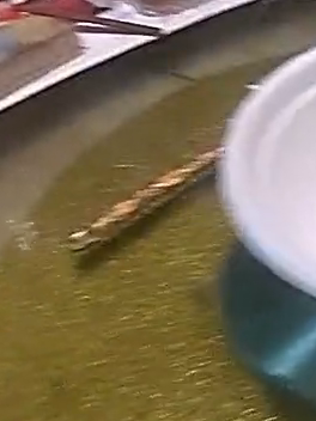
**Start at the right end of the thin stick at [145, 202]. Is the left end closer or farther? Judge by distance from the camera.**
closer

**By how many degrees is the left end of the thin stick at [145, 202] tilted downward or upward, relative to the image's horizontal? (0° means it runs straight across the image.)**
down by 34°

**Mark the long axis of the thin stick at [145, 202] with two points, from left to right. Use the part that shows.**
[71, 254] and [221, 153]

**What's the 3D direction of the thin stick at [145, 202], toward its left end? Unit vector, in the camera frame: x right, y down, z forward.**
x=-0.81, y=0.51, z=-0.28

